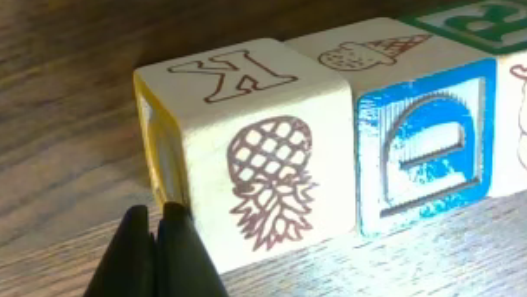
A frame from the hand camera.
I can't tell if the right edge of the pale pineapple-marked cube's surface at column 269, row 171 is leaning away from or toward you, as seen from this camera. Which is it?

away

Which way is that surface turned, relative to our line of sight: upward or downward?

down

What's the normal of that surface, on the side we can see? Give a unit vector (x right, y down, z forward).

x=0.42, y=0.39, z=-0.82

